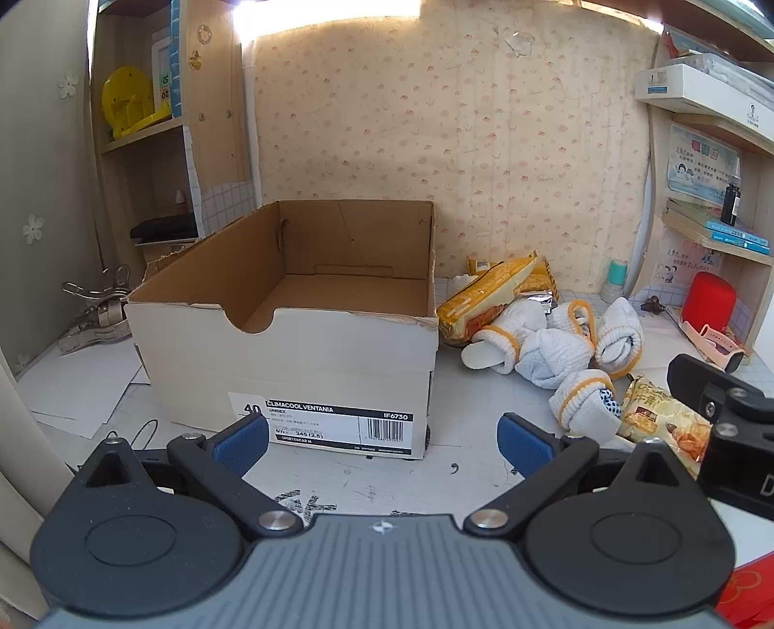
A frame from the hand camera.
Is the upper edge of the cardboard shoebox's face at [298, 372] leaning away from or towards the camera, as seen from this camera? towards
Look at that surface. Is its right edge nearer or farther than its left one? nearer
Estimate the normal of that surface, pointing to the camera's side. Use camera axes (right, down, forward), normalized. (-0.11, 0.48, -0.87)
